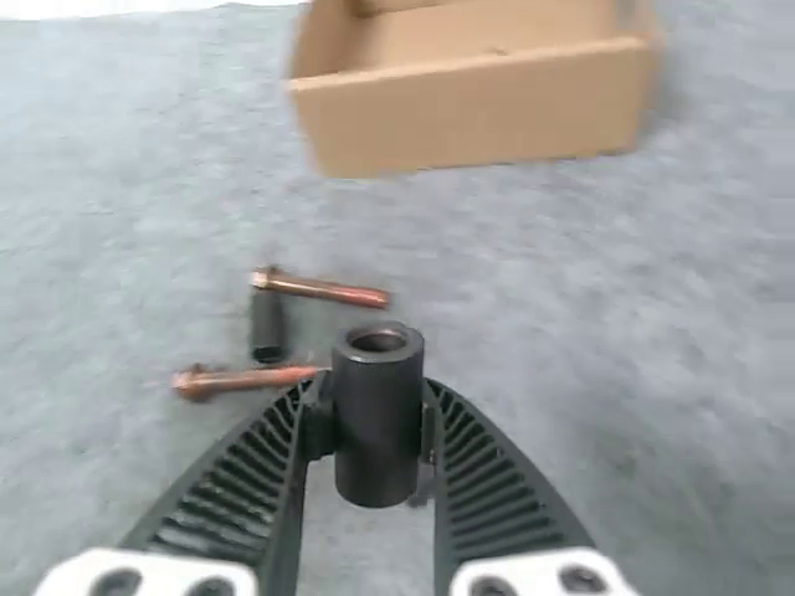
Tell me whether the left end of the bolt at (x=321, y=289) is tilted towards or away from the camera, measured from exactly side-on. Away from the camera
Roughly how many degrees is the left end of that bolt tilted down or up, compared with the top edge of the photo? 11 degrees up
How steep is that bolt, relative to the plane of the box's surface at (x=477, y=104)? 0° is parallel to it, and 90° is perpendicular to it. 11 degrees
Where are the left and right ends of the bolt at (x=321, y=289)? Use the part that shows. (x=251, y=276) and (x=388, y=302)
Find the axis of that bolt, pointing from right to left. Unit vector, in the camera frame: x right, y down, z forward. (-0.95, -0.18, 0.25)
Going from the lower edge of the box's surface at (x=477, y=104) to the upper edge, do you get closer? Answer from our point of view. Yes
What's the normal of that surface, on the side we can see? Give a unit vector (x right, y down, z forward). (-0.10, 0.84, -0.53)
